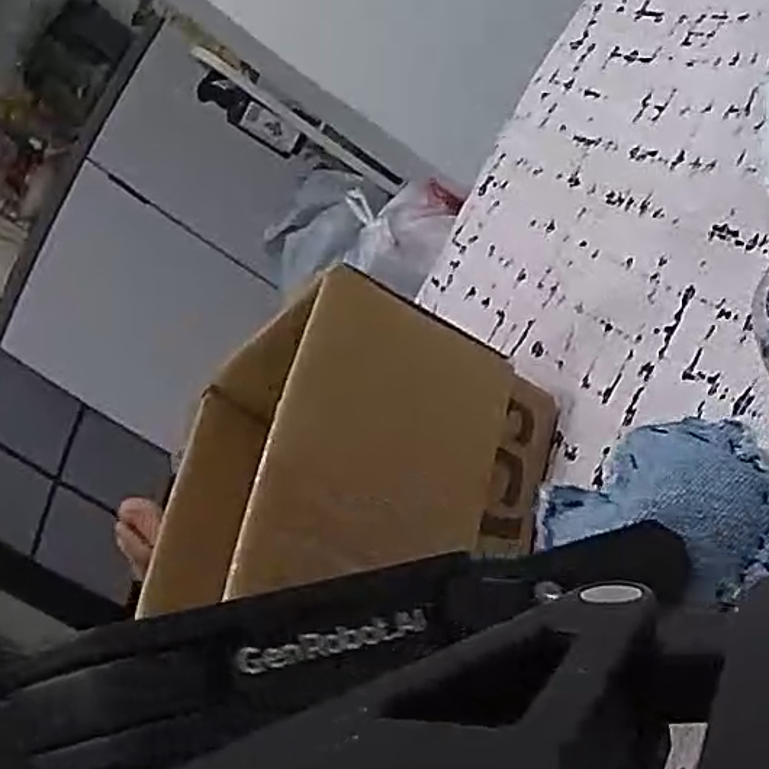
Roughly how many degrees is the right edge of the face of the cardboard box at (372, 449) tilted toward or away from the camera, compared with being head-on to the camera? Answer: 23 degrees away.
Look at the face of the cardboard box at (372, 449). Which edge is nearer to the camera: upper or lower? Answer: Lower.
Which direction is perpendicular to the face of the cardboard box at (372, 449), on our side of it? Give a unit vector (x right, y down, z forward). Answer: (0.39, -0.30, -0.87)
